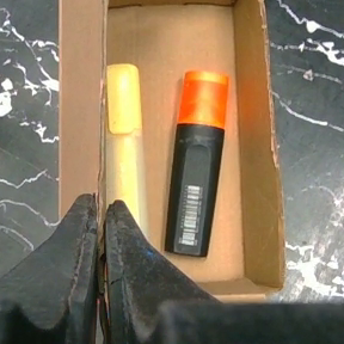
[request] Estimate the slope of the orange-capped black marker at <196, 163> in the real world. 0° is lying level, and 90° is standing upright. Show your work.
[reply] Ends: upper <205, 72>; lower <186, 254>
Axis, lower to upper (right, down, forward): (0.11, -0.99, 0.08)
Up: (0.02, -0.17, -0.99)
Result: 5 degrees
